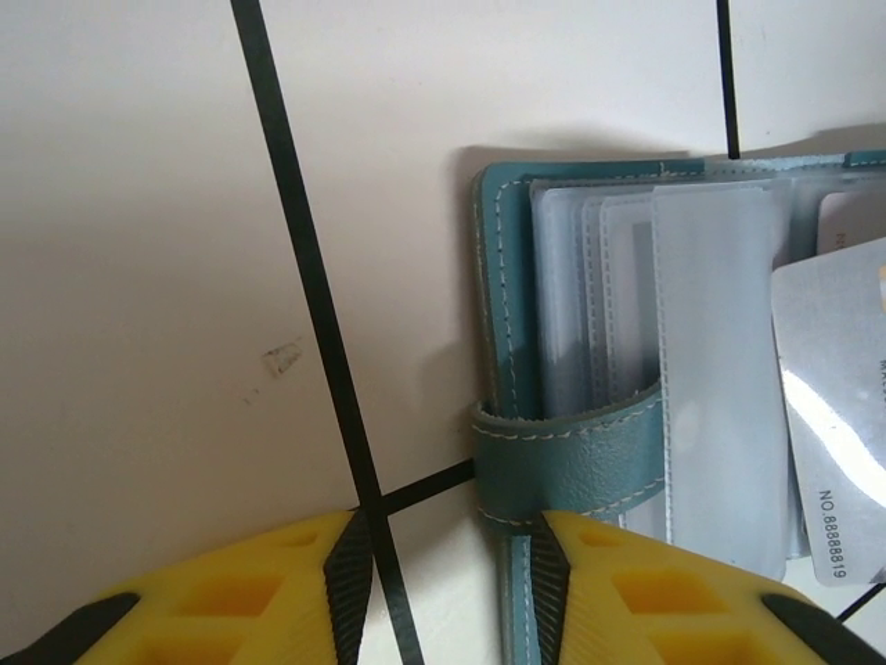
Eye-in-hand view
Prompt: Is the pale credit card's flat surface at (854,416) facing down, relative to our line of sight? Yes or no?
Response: Yes.

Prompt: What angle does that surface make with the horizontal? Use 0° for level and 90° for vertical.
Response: 19°.

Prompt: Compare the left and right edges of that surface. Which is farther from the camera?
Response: Right.

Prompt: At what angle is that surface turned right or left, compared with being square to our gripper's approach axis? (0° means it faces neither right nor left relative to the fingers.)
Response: 8° right.

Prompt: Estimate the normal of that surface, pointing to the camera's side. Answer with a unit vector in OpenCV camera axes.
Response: [0.13, 0.17, -0.98]

